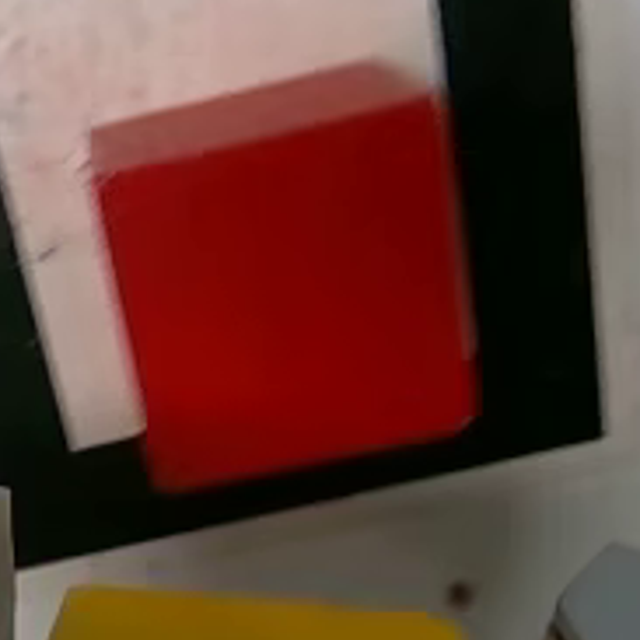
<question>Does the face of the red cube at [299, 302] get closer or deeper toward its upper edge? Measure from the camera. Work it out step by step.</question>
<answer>Normal (right, down, forward): x=0.14, y=0.27, z=-0.95
Result: Closer</answer>
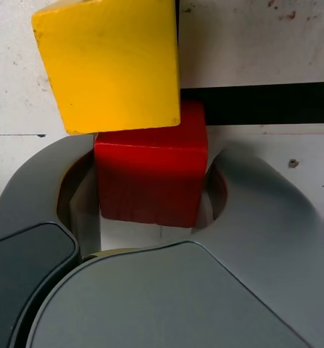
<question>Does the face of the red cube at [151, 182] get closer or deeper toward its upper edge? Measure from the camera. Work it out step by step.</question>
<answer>Normal (right, down, forward): x=-0.01, y=0.52, z=-0.85
Result: Closer</answer>
